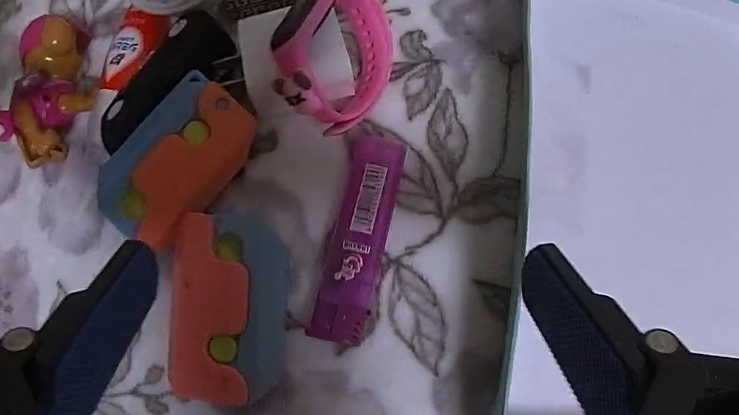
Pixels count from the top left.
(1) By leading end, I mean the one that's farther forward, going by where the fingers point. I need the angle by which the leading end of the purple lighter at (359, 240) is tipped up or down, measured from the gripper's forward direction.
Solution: Up by 51 deg
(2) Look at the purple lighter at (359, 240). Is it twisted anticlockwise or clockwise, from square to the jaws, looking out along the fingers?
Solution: Clockwise
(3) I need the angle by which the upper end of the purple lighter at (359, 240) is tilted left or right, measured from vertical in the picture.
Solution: Right by 13 deg
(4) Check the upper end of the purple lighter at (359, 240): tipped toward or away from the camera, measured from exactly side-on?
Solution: Away
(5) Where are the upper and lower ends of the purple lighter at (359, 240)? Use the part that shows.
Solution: (382, 137) and (334, 342)
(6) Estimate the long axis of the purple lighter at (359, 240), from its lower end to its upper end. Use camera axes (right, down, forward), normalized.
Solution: x=0.21, y=-0.95, z=0.23
